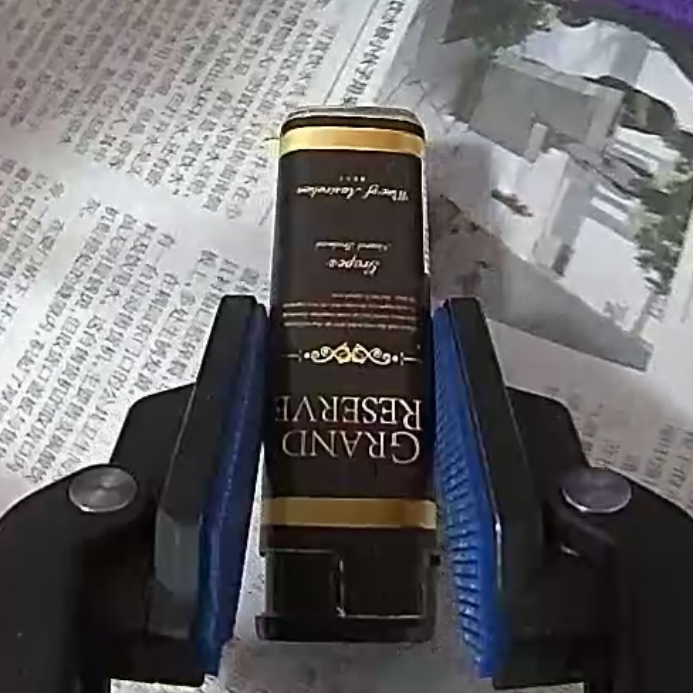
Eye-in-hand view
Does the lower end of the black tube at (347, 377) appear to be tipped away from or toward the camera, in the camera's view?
Toward.
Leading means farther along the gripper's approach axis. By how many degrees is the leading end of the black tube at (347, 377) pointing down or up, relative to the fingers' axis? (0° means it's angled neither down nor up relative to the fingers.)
Up by 46°.
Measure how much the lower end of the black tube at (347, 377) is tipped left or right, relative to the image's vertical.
Right by 1°.
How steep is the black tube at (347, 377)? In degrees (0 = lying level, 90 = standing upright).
2°.
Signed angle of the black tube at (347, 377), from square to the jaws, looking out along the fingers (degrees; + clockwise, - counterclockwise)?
-1
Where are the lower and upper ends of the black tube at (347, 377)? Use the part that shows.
(351, 643) and (343, 108)
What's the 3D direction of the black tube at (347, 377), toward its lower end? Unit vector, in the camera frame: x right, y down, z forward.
x=0.01, y=0.97, z=-0.23
